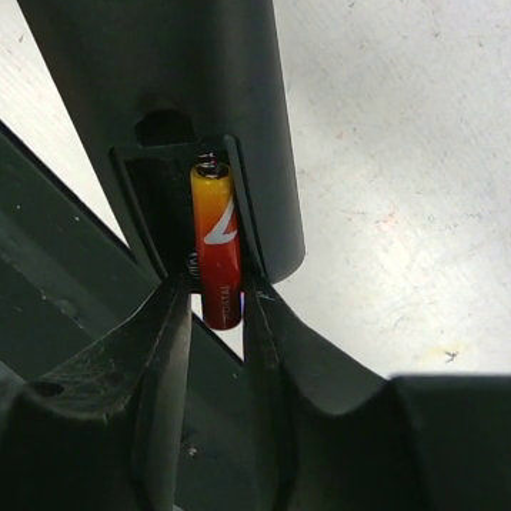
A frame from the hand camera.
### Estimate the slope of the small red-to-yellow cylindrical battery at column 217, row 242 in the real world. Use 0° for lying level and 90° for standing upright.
8°.

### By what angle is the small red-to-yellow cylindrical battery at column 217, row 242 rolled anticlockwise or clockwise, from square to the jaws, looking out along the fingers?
Anticlockwise by 3°.

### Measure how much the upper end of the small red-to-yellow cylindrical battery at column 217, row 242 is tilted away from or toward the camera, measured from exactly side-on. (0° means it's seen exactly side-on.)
Toward the camera by 41°.

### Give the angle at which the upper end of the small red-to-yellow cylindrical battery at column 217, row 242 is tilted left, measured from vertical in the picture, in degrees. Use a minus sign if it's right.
4

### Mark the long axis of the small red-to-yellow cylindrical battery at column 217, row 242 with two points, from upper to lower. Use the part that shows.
column 211, row 157 and column 223, row 329

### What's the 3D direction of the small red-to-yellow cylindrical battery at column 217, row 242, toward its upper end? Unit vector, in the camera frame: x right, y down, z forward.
x=-0.01, y=-0.75, z=-0.66

